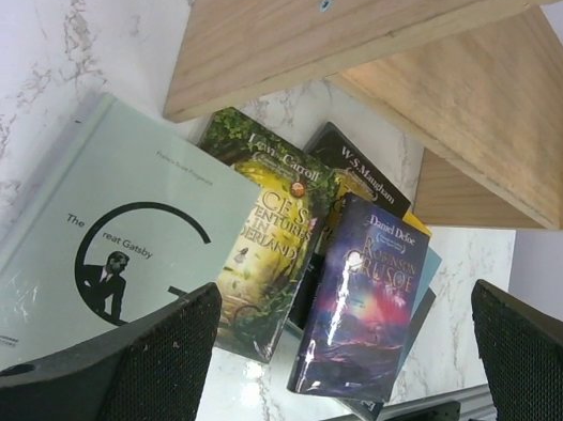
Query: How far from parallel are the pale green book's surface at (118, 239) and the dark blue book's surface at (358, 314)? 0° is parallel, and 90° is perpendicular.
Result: 8°.
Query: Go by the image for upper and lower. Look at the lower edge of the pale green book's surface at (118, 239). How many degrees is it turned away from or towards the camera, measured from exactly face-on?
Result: Towards by 1°.
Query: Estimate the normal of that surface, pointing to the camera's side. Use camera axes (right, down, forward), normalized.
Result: x=0.43, y=-0.08, z=-0.90
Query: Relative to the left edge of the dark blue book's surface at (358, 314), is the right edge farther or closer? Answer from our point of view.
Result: Farther.
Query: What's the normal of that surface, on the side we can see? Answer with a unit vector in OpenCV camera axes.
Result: x=0.54, y=0.00, z=-0.84
